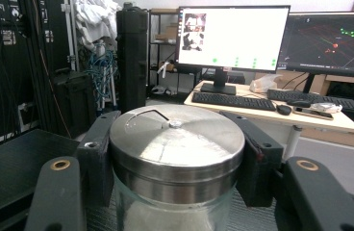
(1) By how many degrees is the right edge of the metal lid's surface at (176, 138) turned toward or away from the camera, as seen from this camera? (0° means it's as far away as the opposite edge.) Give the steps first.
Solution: Normal (right, down, forward): [0.07, -0.88, -0.46]
Result: Away by 8 deg.
